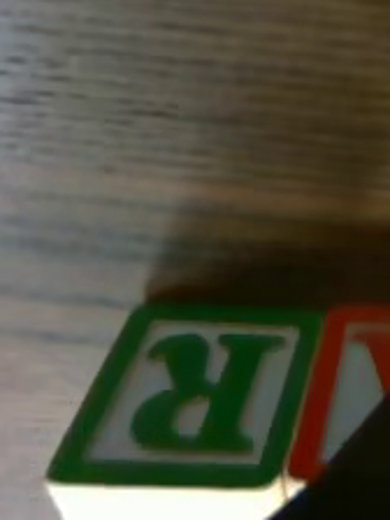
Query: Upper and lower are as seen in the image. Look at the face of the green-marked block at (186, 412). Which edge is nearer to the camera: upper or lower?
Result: Lower
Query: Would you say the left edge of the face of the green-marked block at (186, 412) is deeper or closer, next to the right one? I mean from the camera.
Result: Deeper
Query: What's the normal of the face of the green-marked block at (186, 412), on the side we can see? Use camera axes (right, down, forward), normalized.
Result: [-0.24, -0.67, -0.70]
